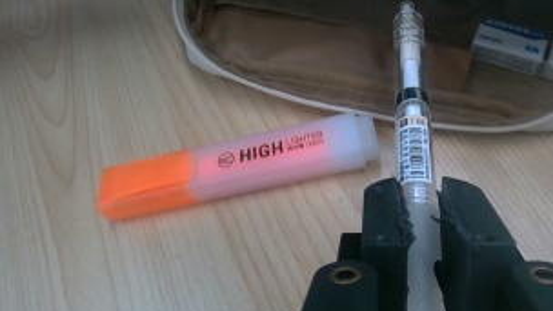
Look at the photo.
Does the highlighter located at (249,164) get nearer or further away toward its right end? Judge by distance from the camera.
nearer
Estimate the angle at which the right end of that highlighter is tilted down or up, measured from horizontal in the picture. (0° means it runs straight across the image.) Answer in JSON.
{"direction": "up", "degrees": 13}
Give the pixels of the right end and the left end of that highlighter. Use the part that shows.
(376,134) and (96,200)
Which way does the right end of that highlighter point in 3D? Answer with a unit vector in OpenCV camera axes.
x=0.94, y=-0.24, z=-0.23
